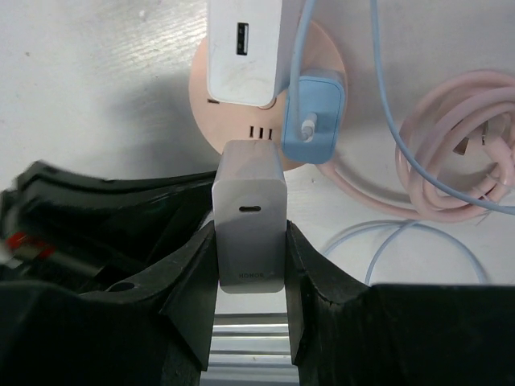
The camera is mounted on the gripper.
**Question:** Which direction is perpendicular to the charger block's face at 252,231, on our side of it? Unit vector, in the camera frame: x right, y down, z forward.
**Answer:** x=0.01, y=0.39, z=-0.92

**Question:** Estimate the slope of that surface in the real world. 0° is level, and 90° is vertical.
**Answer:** 14°

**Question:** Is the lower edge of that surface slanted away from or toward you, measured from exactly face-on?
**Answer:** away from me

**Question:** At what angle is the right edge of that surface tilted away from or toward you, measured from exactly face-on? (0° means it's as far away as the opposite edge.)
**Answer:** toward me by 1°

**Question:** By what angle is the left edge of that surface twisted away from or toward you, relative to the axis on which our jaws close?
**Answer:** toward me by 2°

